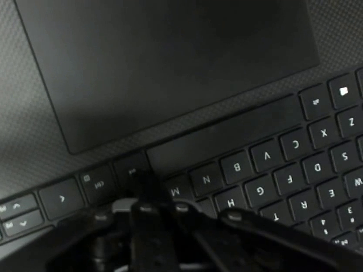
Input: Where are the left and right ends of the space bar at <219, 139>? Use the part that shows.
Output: <151, 166> and <301, 107>
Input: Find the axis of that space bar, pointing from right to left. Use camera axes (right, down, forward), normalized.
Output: (-0.86, 0.33, -0.39)
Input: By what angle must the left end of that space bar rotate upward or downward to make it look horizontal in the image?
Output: turn it upward by 21°
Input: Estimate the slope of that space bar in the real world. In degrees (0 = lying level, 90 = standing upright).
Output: 0°
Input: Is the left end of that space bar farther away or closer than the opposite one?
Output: closer
